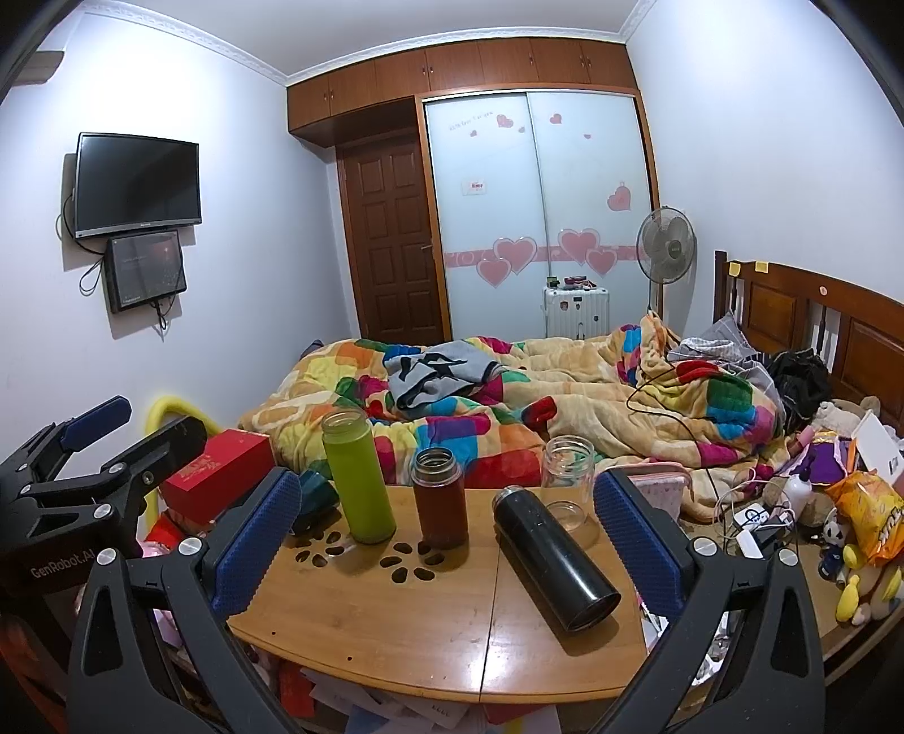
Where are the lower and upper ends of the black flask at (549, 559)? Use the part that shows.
(597, 625) and (500, 491)

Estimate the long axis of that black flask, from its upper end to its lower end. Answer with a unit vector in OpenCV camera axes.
x=0.31, y=0.31, z=-0.90

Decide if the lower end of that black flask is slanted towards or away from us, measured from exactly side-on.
towards

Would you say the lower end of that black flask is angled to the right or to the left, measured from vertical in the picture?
right

